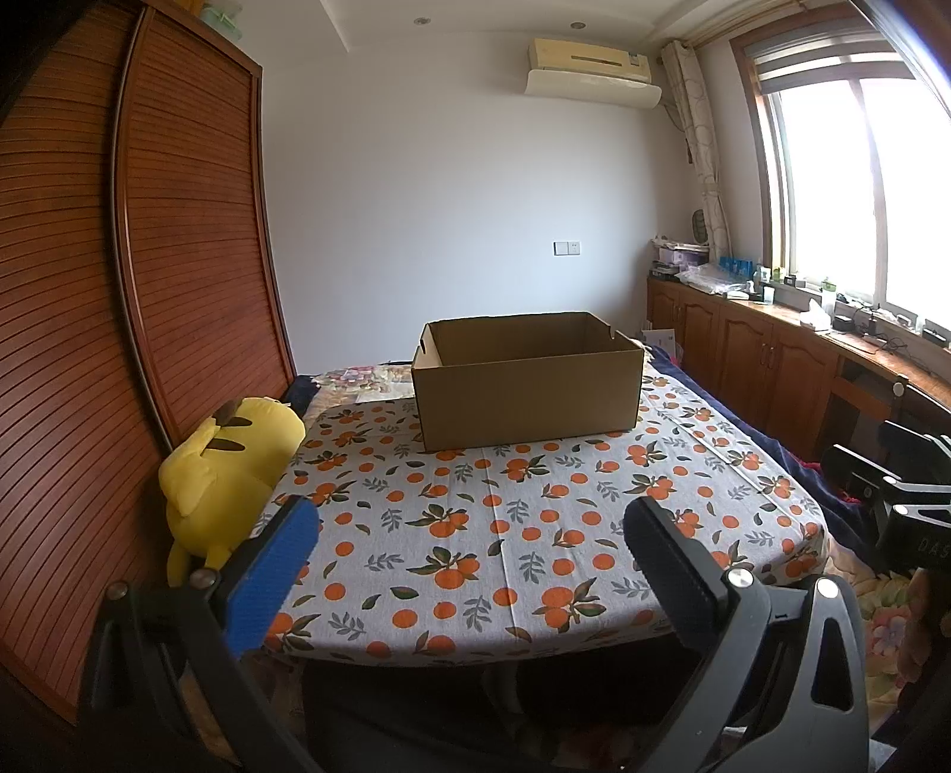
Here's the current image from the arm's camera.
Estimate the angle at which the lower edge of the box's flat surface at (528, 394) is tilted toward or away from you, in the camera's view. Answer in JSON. {"direction": "away", "degrees": 28}
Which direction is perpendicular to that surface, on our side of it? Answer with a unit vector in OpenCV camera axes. (0.06, 0.44, -0.90)
